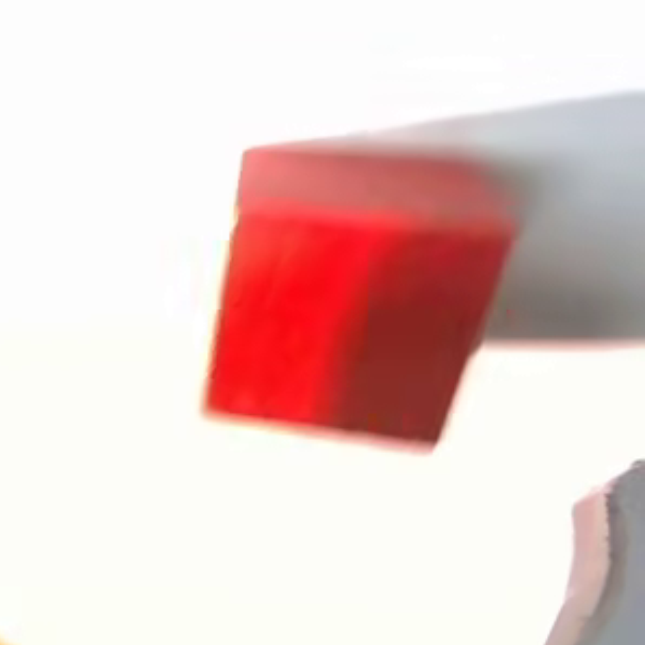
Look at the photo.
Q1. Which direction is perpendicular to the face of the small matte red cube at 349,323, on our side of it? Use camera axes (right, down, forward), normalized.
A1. x=0.07, y=0.41, z=-0.91

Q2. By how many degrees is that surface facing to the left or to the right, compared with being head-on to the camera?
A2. Right by 6 degrees

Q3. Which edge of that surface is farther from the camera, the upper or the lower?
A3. Lower

